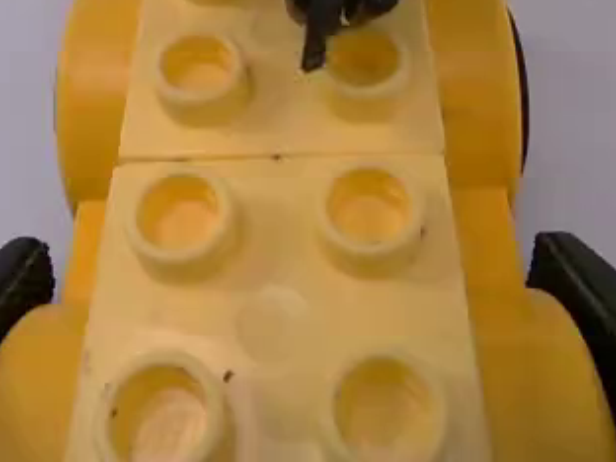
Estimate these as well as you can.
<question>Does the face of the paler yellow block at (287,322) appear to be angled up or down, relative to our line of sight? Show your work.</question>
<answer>Normal (right, down, forward): (-0.05, -0.44, -0.90)
Result: up</answer>
